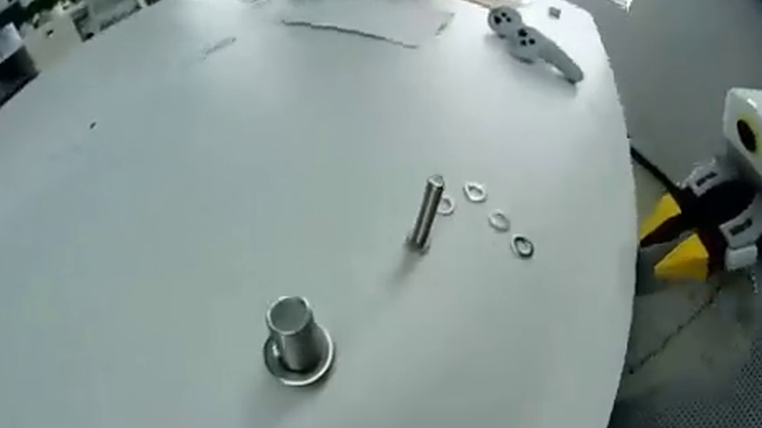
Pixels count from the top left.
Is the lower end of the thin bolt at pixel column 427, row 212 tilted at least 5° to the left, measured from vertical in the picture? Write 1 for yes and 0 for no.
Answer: 1
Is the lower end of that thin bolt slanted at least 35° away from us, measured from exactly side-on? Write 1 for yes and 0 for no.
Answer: 1
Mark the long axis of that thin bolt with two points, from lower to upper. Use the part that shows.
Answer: column 415, row 250 and column 438, row 175
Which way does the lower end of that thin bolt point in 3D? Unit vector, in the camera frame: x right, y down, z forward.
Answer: (-0.10, 0.64, 0.77)
